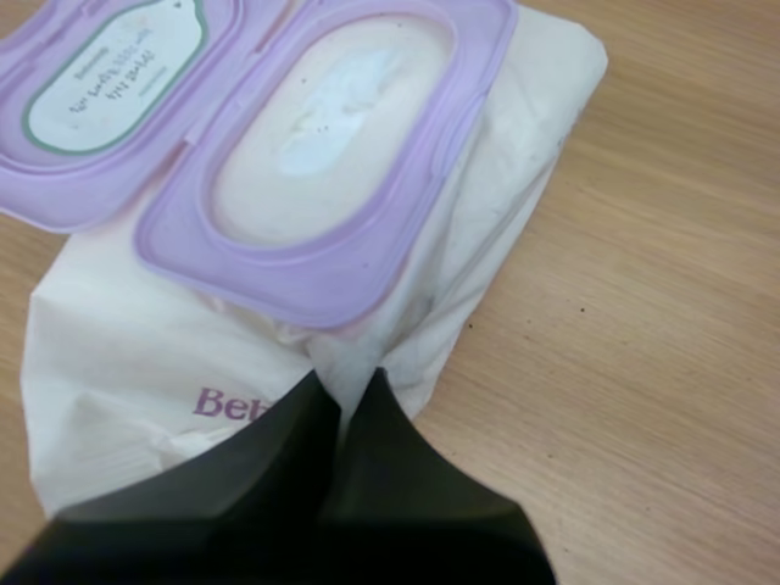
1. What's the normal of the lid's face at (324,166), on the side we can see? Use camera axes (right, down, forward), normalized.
[0.04, -0.39, -0.92]
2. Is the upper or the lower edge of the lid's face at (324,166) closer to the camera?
the lower edge
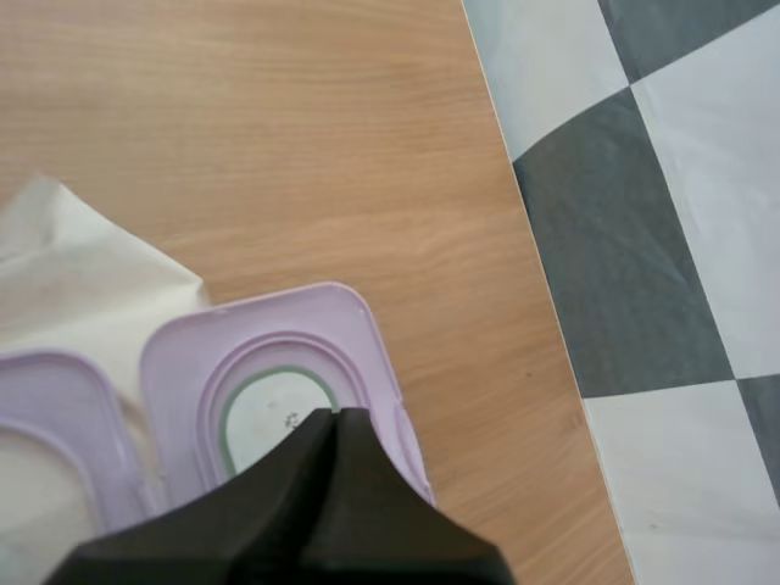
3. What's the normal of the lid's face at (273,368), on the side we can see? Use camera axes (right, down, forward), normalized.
[0.45, -0.05, -0.89]
